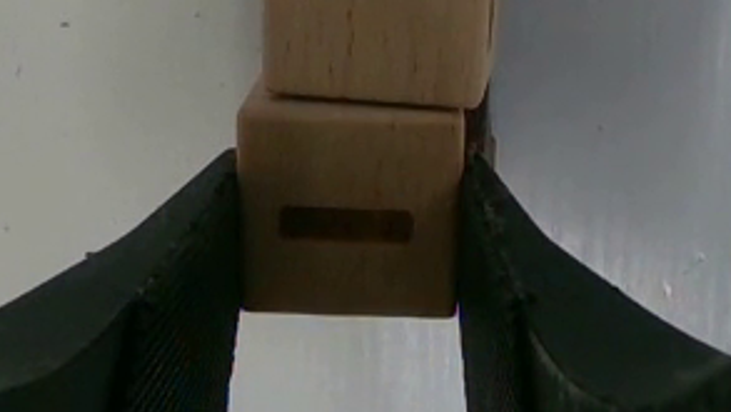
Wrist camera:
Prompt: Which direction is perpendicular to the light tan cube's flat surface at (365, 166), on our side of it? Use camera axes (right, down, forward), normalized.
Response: (-0.14, 0.34, -0.93)

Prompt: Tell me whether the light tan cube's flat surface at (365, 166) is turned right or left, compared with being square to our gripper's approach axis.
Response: Left

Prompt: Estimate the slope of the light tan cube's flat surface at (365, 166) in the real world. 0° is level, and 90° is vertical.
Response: 4 degrees

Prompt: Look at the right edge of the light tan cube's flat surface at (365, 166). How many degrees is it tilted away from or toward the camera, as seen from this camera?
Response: 9 degrees toward the camera

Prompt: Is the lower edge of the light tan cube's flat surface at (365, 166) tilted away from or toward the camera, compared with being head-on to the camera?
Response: Away from the camera

